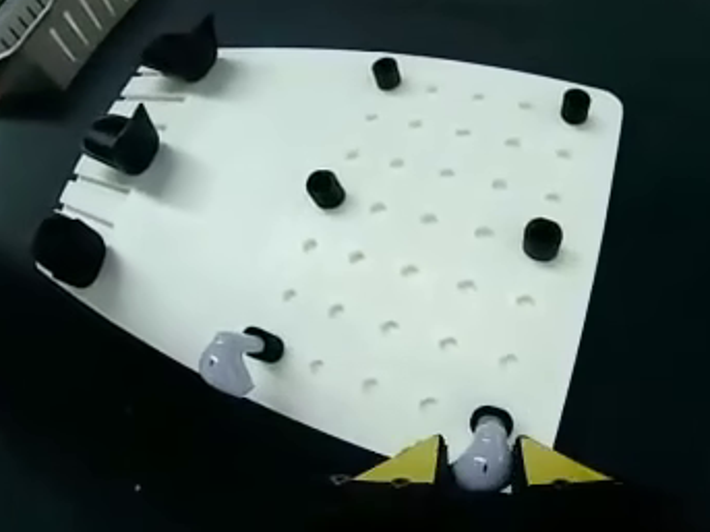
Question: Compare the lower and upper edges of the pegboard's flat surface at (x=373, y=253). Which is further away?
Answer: Upper.

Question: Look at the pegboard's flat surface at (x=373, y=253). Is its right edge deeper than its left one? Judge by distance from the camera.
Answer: No.

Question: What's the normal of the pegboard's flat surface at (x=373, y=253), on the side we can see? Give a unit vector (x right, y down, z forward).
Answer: [-0.31, -0.35, -0.89]

